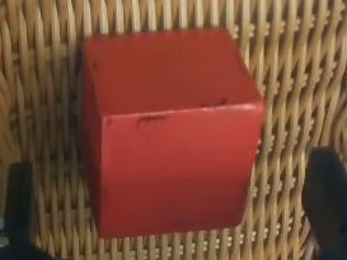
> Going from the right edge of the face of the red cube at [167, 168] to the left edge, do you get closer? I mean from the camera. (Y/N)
Y
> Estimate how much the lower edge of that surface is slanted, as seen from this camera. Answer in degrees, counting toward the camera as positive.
-37
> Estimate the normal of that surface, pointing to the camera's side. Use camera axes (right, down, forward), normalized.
(0.22, 0.56, -0.80)
